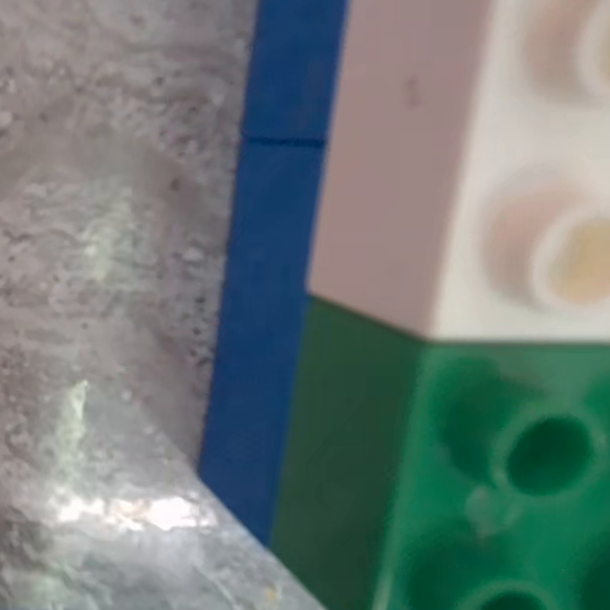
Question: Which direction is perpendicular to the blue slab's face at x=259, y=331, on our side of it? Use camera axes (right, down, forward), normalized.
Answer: (-0.86, -0.01, -0.51)

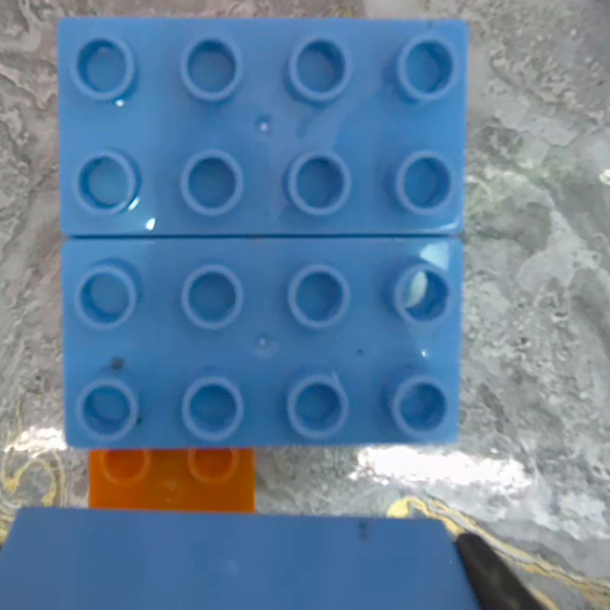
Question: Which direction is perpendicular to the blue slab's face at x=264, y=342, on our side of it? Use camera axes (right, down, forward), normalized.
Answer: (0.16, 0.22, -0.96)

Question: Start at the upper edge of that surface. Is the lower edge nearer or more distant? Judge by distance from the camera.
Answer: more distant

